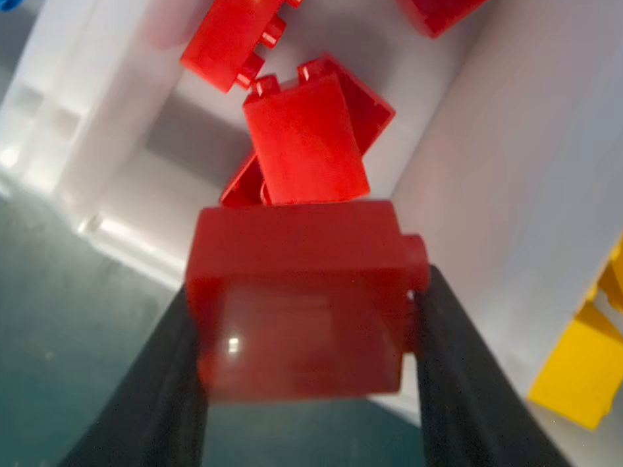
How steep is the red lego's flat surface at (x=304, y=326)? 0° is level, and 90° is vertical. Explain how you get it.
Normal (right, down, forward): [0.04, 0.56, -0.83]
Up: [0.03, 0.45, -0.89]
Result: 7°
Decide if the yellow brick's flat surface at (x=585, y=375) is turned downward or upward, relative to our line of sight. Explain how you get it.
Normal (right, down, forward): [0.05, 0.46, -0.89]
Result: Downward
